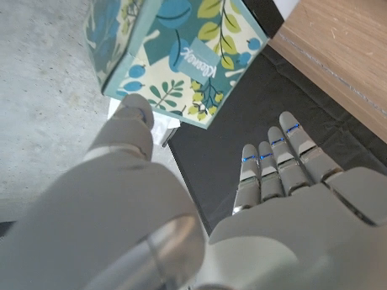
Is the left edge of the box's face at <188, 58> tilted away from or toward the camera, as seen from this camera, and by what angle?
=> 22° toward.
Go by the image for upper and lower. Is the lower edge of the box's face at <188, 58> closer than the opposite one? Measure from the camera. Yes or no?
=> No.
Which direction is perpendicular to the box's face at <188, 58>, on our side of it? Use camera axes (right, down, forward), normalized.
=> [0.38, 0.67, -0.64]
